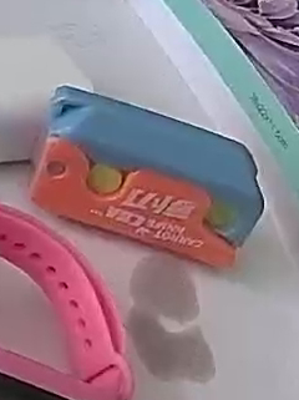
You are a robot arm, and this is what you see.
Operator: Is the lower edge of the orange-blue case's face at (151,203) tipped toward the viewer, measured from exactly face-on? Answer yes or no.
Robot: no
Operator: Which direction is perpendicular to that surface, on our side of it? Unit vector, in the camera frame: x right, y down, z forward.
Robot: [0.06, 0.63, -0.78]
